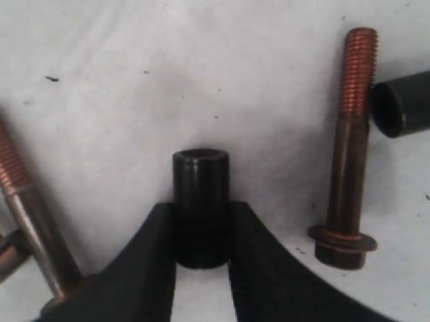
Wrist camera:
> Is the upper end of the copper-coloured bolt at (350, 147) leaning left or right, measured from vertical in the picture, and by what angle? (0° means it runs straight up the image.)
Right by 6°
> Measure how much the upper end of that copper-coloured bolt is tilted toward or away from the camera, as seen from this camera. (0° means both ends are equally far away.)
Toward by 3°
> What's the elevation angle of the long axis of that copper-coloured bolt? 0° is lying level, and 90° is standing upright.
2°
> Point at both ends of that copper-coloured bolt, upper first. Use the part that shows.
(363, 28) and (339, 268)
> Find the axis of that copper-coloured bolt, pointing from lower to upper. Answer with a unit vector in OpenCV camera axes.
x=0.09, y=-0.99, z=-0.12
